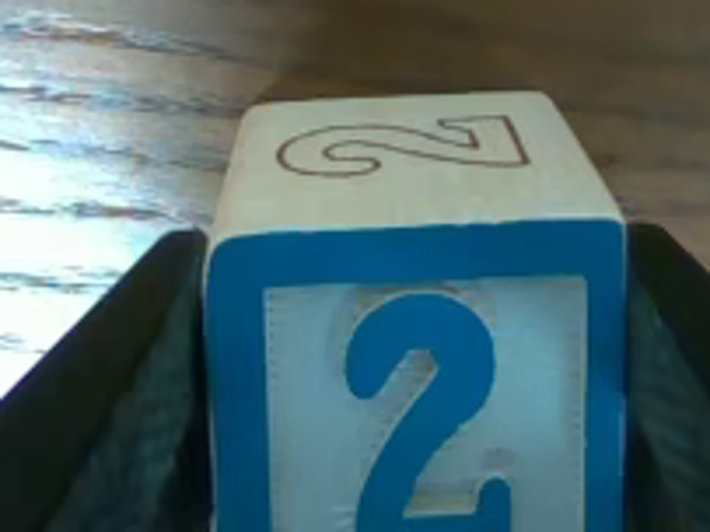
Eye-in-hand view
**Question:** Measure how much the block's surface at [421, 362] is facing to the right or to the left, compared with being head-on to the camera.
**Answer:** right by 6 degrees

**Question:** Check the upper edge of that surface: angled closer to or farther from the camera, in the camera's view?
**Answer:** closer

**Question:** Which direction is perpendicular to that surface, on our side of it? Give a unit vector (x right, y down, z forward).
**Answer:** (0.04, 0.34, -0.94)

